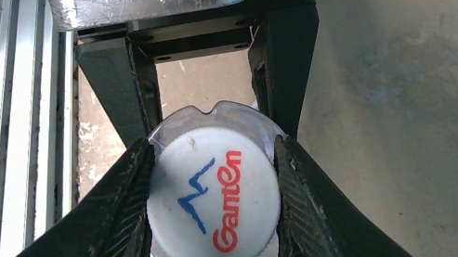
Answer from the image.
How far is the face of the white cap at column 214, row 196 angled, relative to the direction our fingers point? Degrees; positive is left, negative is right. 1
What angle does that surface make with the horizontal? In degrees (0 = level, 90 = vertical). 8°.
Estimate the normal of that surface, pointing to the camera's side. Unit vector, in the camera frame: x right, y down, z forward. [0.01, -0.02, -1.00]
